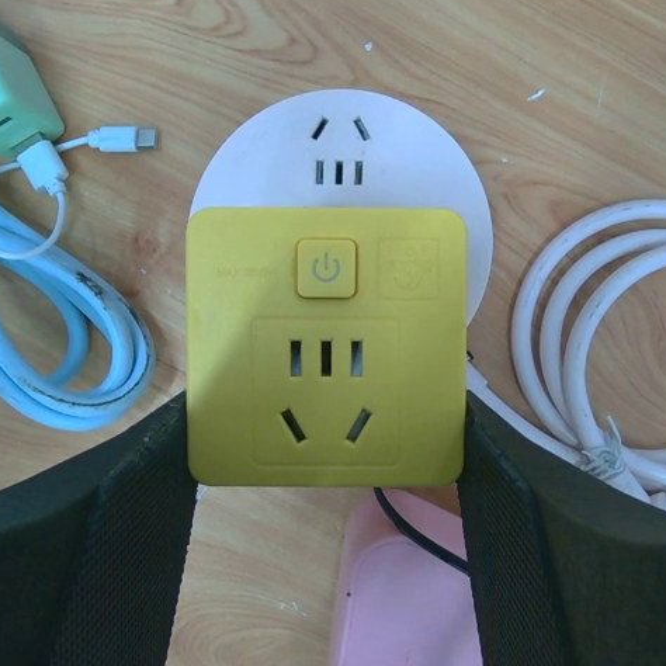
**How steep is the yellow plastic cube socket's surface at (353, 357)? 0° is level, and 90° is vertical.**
4 degrees

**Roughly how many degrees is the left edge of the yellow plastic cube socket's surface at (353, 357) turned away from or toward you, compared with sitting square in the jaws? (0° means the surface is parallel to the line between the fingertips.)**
0 degrees

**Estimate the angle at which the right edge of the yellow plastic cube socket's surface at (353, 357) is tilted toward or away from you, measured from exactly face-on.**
toward by 1 degree

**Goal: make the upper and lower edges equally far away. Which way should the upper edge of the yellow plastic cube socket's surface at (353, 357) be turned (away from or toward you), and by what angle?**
turn it away from me by 6 degrees

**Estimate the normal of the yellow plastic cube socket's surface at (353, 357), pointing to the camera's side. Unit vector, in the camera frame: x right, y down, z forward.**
(-0.05, 0.06, -1.00)

